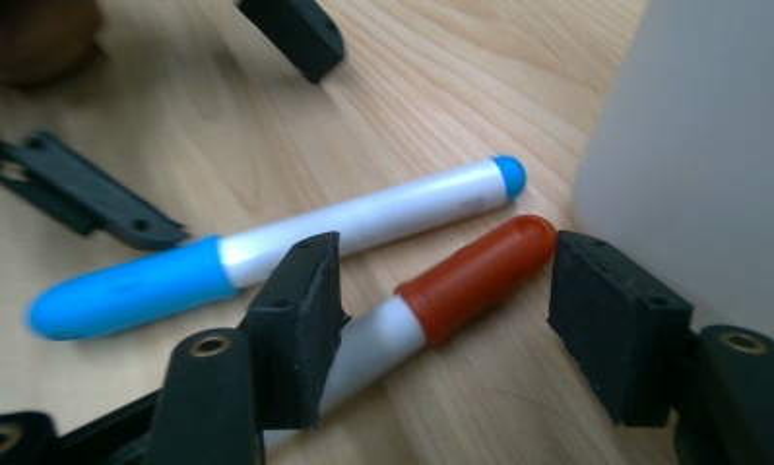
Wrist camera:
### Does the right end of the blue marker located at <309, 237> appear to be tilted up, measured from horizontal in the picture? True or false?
true

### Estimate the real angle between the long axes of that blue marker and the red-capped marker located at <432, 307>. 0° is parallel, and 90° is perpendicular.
14°

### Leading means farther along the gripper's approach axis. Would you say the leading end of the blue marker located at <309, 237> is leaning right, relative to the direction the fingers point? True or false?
true

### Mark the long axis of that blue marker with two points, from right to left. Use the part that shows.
<524, 171> and <30, 322>

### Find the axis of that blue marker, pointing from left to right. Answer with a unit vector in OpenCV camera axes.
[0.94, -0.30, 0.17]

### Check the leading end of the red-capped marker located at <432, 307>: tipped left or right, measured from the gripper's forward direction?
right

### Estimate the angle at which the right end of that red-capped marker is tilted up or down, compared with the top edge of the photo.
up by 34°

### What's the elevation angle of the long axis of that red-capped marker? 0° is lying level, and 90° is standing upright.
6°

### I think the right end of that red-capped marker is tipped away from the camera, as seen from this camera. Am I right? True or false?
true

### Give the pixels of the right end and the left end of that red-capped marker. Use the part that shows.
<552, 225> and <308, 391>

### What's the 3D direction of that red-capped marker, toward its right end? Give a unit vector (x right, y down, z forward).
[0.84, -0.52, 0.17]

